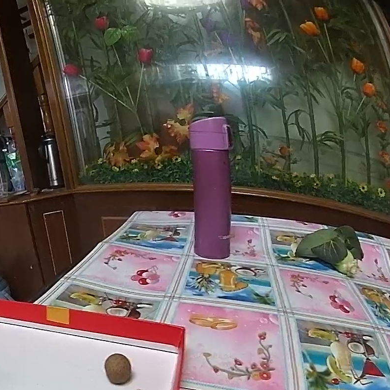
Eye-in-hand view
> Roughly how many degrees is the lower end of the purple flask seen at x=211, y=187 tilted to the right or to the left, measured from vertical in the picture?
right by 2 degrees
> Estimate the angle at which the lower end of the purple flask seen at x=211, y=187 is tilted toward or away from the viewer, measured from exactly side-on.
away by 10 degrees
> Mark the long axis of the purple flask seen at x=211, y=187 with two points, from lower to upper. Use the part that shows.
x=210, y=258 and x=206, y=116
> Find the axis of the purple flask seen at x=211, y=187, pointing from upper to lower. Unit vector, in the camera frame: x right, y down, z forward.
[-0.01, 0.98, 0.20]
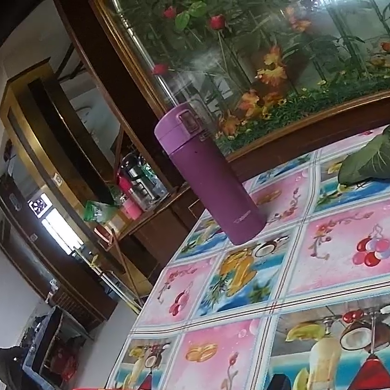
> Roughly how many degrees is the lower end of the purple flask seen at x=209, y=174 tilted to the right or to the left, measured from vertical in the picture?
right by 34 degrees
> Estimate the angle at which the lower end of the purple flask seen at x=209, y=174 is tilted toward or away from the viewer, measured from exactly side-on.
away by 11 degrees
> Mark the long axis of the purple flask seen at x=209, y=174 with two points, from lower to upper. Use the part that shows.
x=252, y=238 and x=168, y=111
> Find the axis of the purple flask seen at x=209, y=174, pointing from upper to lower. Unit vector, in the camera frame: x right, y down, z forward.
[0.59, 0.78, 0.20]
